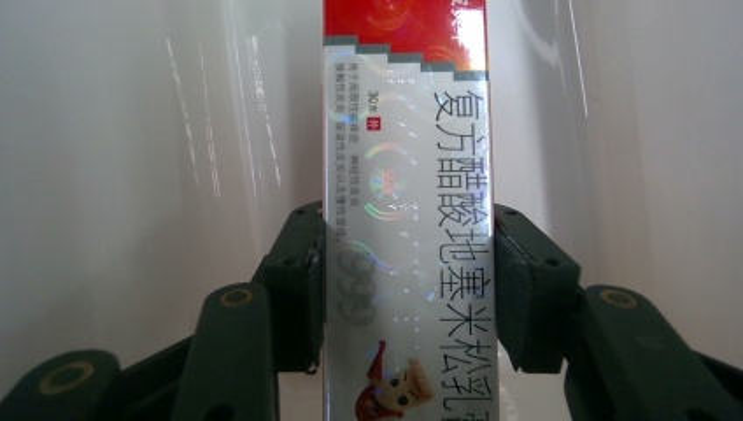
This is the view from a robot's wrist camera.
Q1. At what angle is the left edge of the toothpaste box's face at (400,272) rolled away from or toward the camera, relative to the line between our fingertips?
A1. away from the camera by 3 degrees

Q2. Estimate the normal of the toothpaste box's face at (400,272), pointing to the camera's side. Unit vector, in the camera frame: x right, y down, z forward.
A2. x=-0.05, y=-0.09, z=-1.00

